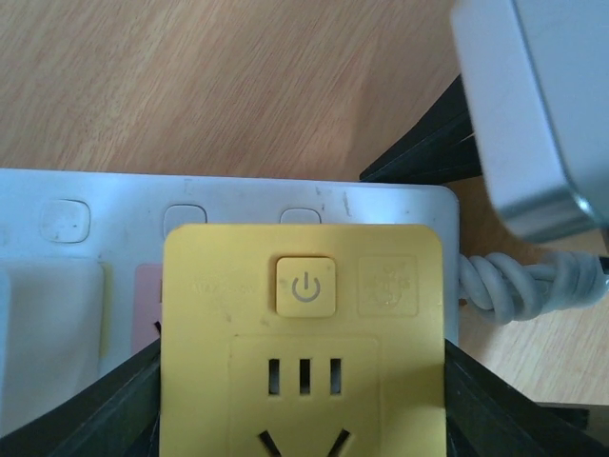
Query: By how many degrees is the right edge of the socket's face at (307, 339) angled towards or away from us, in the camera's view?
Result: Away by 4°
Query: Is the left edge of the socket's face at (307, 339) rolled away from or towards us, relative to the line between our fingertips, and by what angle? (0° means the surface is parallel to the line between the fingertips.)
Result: Towards by 3°
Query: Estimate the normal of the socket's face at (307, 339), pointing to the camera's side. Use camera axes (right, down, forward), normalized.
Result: x=0.05, y=-0.11, z=-0.99
